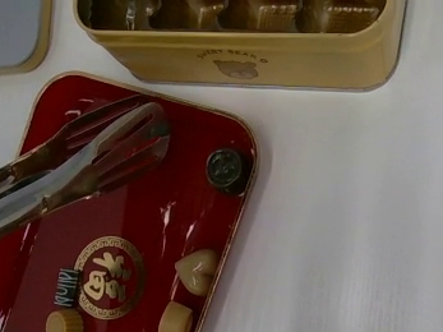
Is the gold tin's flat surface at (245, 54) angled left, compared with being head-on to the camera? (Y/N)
Y

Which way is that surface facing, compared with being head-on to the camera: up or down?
Down

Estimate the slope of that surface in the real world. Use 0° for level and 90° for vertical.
88°

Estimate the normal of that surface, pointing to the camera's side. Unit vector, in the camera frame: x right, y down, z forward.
(-0.18, 0.95, -0.27)

